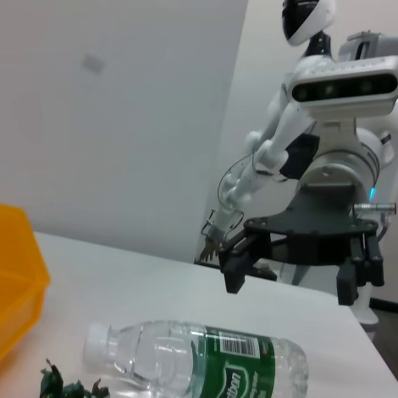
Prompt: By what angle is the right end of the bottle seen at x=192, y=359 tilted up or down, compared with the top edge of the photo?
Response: 3 degrees down

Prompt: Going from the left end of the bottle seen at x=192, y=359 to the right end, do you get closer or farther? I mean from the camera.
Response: Closer

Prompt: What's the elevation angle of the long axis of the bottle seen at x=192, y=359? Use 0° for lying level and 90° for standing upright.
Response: 14 degrees

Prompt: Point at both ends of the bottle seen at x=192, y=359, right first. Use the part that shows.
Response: x=307, y=367 and x=83, y=353

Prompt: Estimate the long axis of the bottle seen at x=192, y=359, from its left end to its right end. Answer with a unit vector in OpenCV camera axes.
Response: (0.99, -0.04, -0.16)

